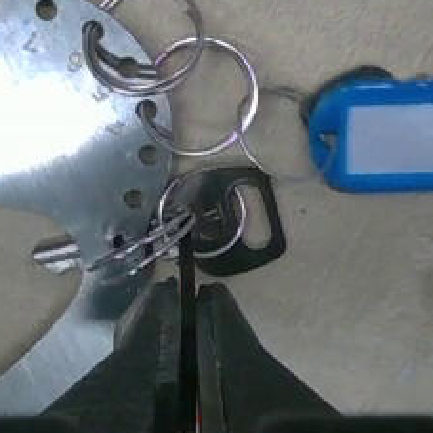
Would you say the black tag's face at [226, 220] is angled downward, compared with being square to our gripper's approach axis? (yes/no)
No

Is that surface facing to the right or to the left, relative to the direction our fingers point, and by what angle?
Left by 1°

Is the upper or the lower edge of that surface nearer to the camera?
Upper

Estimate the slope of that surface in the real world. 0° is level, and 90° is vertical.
3°

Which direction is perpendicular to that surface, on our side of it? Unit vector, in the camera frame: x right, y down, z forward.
x=0.01, y=0.35, z=-0.94

